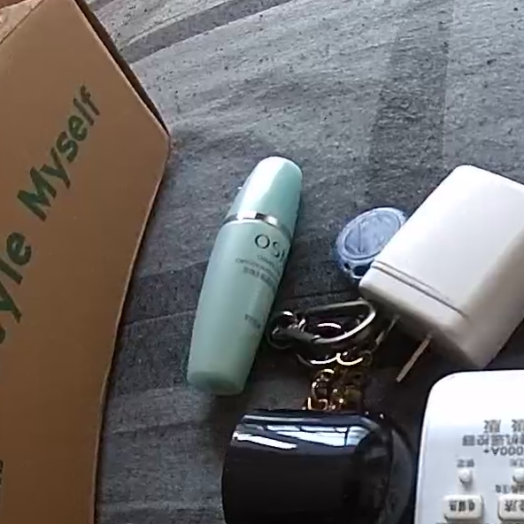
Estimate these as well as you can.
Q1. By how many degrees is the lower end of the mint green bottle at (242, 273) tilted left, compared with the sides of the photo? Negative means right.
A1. 17

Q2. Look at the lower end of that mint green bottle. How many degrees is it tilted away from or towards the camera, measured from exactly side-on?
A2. 29° towards.

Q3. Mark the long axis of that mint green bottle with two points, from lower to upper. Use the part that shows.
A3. (211, 393) and (283, 157)

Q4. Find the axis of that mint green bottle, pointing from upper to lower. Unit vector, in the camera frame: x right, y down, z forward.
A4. [-0.23, 0.84, -0.49]

